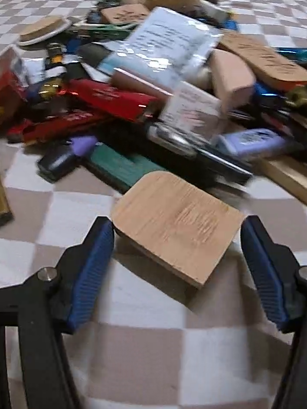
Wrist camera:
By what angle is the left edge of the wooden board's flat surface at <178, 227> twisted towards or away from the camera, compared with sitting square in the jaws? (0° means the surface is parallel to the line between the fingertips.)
1° away from the camera
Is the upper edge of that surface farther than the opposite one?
yes
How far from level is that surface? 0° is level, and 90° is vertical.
3°
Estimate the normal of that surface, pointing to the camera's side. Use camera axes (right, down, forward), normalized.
[-0.08, -0.47, -0.88]
